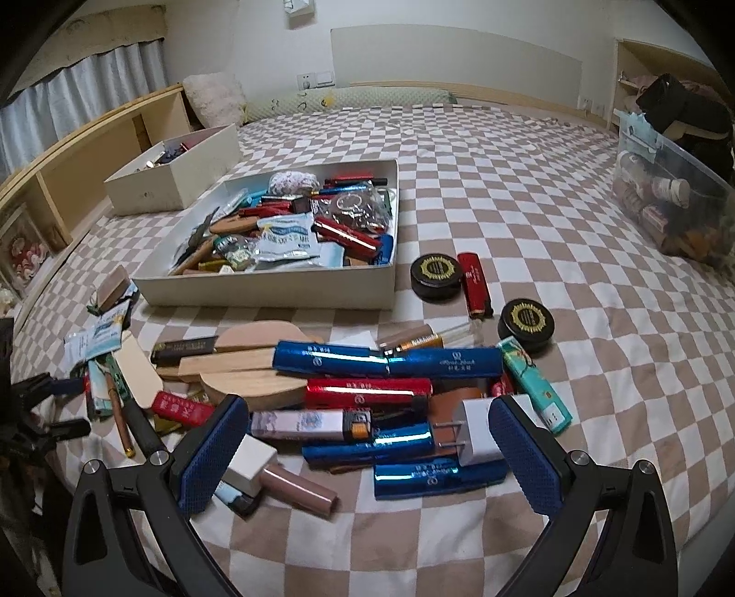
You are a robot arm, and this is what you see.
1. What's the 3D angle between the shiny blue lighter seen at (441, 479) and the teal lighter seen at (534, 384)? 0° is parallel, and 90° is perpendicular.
66 deg
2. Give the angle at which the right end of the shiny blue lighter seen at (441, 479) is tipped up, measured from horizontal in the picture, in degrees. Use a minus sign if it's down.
5
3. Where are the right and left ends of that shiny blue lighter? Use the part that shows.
(508, 470) and (374, 481)
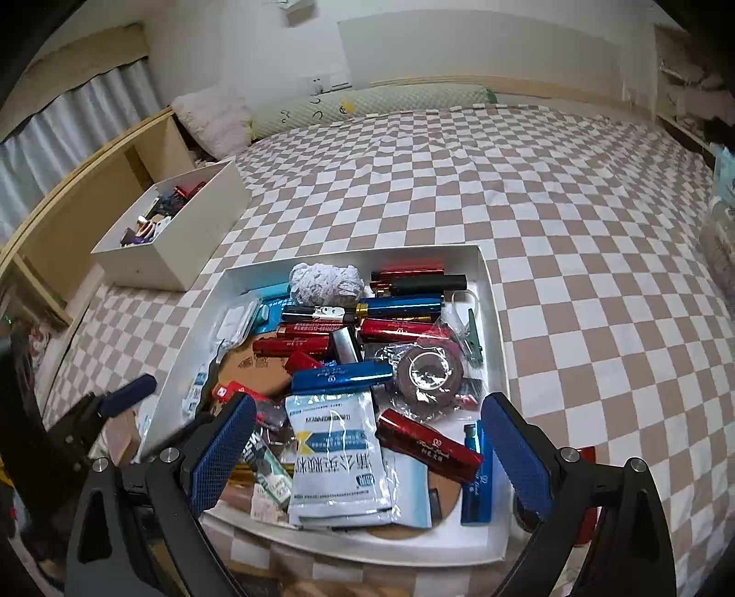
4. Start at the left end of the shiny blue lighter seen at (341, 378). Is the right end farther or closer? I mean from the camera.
Closer
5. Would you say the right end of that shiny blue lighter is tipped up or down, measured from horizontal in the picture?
Up
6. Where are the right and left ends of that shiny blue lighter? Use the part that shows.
(392, 370) and (290, 385)
